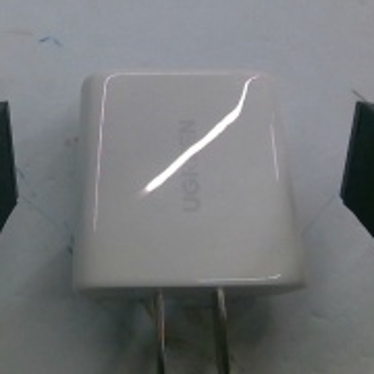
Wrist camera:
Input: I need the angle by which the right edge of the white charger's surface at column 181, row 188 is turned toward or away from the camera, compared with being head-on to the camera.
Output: 7° away
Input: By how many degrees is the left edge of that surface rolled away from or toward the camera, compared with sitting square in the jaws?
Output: 1° toward
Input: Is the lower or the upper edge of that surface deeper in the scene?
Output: upper
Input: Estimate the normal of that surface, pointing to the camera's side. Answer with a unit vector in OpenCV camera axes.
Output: [0.12, -0.31, -0.94]
